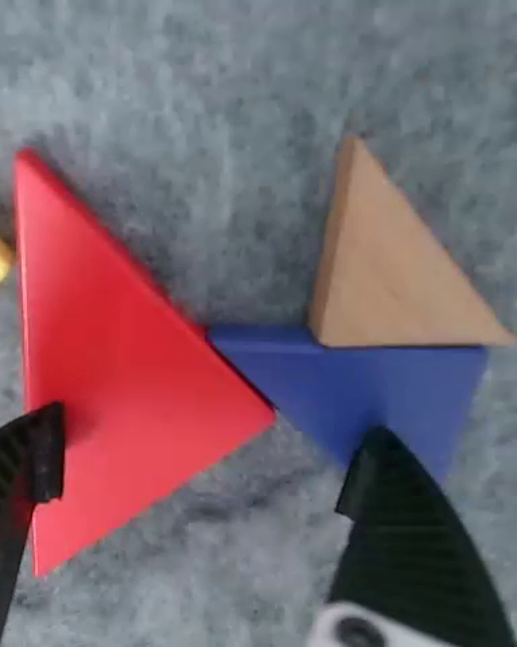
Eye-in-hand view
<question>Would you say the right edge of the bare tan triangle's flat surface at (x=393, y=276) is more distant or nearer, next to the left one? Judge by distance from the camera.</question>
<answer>more distant</answer>
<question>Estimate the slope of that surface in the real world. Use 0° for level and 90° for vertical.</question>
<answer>4 degrees</answer>
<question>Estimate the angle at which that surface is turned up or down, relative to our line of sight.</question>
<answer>down by 19 degrees</answer>
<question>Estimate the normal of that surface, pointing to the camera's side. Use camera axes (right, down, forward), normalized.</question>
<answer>x=0.20, y=0.37, z=-0.91</answer>
